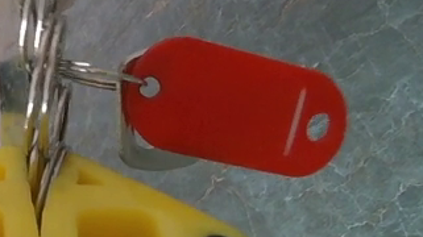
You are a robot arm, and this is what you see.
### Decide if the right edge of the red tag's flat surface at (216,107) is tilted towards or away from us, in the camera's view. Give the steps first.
Normal (right, down, forward): [0.39, 0.15, -0.91]
Result: away

